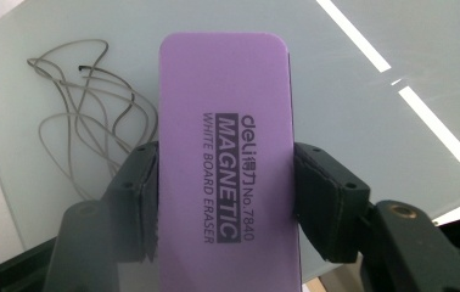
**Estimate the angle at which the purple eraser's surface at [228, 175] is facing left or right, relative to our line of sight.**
6 deg right

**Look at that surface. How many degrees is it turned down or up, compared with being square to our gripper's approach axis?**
26 deg up

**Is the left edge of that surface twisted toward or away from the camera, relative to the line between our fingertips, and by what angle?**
0 deg

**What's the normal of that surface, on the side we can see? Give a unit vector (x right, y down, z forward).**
x=0.12, y=-0.13, z=-0.98

